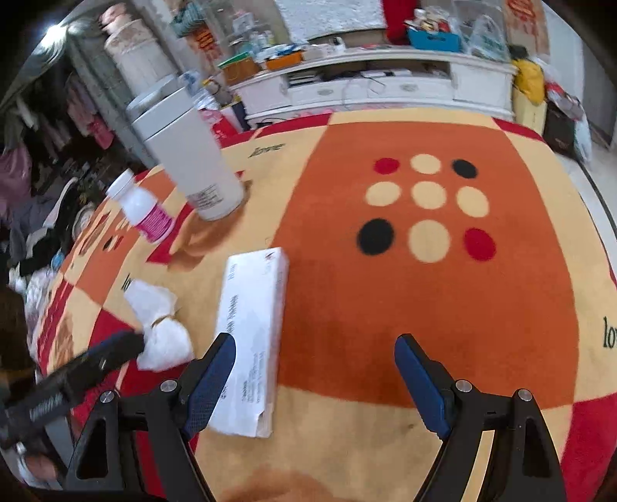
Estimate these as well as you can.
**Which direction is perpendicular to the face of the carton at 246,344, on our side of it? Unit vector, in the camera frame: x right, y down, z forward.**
x=-0.31, y=-0.53, z=-0.79

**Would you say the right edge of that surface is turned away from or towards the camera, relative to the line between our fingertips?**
towards

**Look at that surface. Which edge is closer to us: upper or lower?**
lower

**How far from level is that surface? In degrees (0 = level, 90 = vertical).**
4°

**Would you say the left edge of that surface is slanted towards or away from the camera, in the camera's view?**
away

